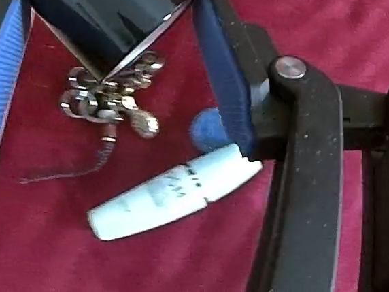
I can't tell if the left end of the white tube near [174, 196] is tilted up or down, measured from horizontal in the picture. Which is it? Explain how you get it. Ends: left [92, 231]; right [253, 152]
Result: Down
